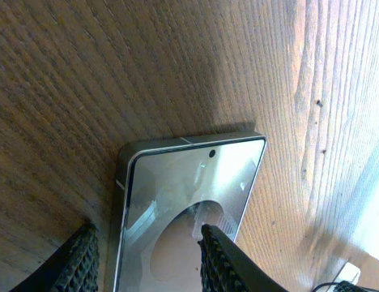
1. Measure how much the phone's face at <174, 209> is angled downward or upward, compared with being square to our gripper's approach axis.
1° downward
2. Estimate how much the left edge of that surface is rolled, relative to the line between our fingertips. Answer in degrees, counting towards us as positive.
34
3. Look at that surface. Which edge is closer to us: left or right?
The left edge
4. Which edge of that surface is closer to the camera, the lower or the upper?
The upper edge
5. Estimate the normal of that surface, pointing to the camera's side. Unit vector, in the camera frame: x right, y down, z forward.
[0.64, 0.38, -0.67]
